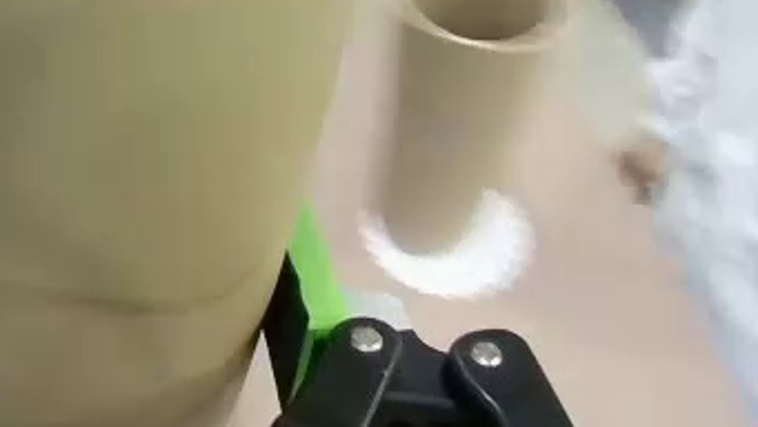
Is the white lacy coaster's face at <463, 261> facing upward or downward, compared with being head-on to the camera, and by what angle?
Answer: Upward by 39 degrees.
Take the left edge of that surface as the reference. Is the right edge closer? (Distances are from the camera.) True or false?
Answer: False.
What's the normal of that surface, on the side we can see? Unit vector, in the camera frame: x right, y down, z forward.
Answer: x=0.13, y=-0.66, z=-0.74
